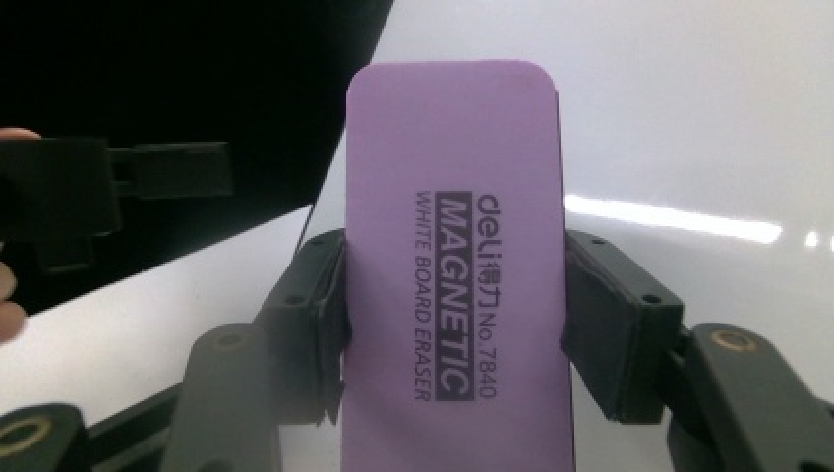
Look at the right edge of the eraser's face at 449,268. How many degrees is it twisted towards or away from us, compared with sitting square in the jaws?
1 degree towards us
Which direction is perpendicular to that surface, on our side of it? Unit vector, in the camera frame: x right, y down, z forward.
(-0.01, -0.07, -1.00)
